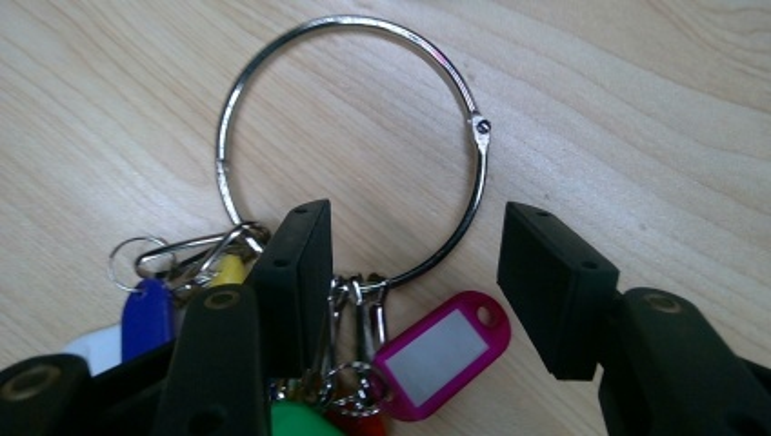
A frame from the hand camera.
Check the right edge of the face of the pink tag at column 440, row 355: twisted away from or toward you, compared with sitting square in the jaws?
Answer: Away
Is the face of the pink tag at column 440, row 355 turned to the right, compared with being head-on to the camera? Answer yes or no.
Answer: Yes
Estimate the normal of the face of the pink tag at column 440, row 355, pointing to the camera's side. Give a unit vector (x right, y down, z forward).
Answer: x=0.20, y=-0.48, z=-0.86
